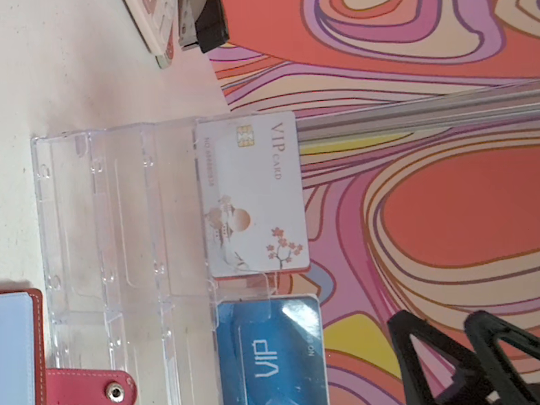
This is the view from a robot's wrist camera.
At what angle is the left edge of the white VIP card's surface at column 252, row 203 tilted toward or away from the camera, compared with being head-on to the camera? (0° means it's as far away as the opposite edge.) 27° toward the camera
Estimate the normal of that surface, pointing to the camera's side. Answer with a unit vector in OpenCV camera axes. x=0.48, y=-0.01, z=-0.88
